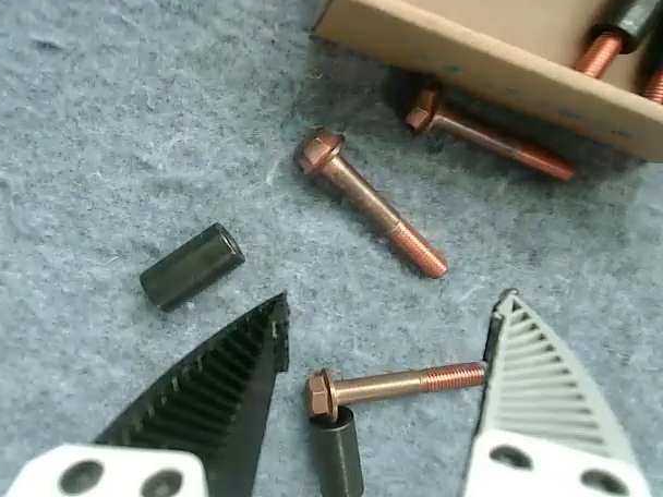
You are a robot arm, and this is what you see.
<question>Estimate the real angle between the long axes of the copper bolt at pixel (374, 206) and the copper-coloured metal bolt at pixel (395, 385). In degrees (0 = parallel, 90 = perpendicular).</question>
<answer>45°.</answer>
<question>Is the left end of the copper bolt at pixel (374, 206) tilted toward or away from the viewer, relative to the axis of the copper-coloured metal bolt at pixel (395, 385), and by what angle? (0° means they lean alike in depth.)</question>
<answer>2° toward the viewer.</answer>
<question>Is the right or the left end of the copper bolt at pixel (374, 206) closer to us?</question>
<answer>The left end.</answer>
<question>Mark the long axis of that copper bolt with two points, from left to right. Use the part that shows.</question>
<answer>(305, 140) and (444, 274)</answer>
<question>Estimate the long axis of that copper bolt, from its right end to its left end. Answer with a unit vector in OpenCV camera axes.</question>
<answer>x=-0.70, y=-0.63, z=-0.35</answer>
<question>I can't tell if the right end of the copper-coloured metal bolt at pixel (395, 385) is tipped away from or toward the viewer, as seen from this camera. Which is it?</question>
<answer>Away from the viewer.</answer>
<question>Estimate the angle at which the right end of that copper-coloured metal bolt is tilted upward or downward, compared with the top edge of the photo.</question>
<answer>8° upward.</answer>
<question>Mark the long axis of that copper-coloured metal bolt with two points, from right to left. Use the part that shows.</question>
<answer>(486, 372) and (306, 399)</answer>
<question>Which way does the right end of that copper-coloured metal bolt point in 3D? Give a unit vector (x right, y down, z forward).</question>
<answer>x=0.97, y=-0.09, z=0.23</answer>
